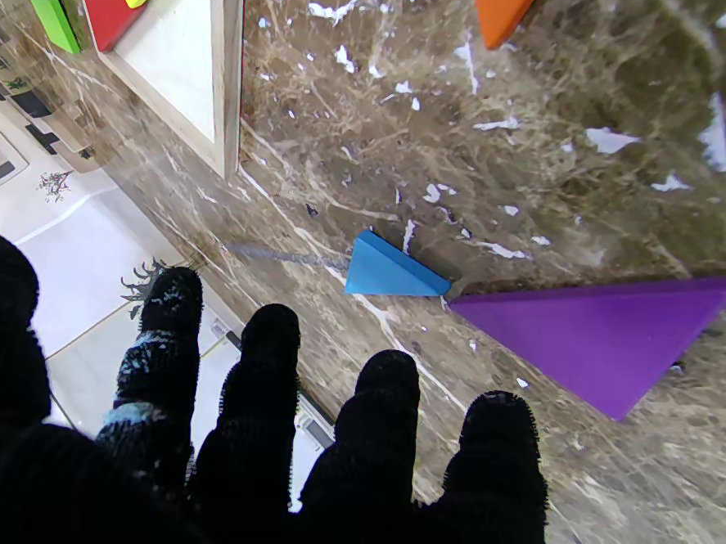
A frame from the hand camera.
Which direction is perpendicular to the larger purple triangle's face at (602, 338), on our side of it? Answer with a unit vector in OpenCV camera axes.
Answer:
[-0.68, 0.51, -0.54]
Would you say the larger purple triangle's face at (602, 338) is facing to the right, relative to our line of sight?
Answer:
No
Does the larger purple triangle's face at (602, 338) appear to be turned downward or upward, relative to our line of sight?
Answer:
Downward
